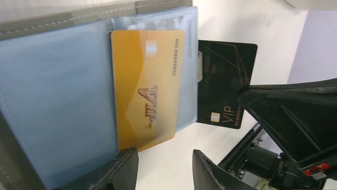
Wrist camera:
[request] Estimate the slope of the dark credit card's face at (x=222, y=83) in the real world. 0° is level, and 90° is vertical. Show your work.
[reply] Normal (right, down, forward): x=-0.29, y=0.44, z=-0.85
Up: x=0.76, y=0.25, z=-0.60
Result: 66°
